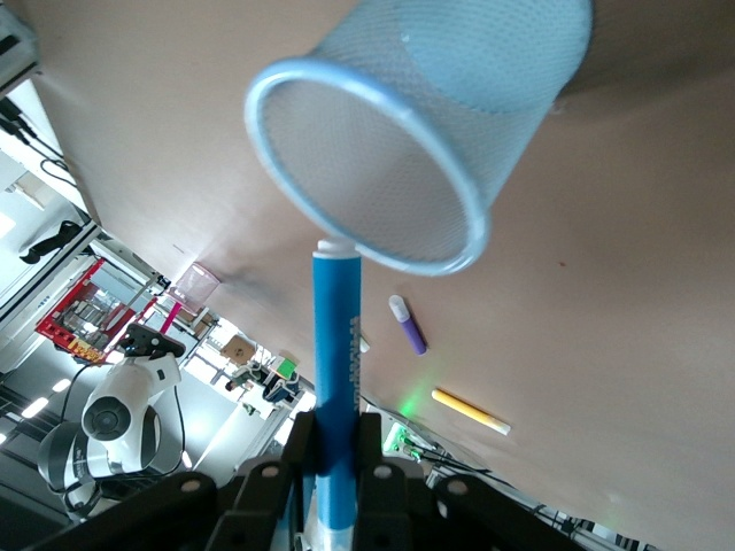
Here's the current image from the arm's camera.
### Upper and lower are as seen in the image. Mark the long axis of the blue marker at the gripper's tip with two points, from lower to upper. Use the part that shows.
<337, 550> and <337, 238>

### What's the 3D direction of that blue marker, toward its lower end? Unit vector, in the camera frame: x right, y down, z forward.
[-0.02, 0.97, 0.25]

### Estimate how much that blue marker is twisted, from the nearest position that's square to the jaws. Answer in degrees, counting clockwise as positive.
2

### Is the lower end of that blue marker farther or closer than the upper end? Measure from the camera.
farther

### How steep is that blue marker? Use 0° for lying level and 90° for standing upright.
42 deg

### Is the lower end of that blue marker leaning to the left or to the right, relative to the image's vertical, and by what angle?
0 deg

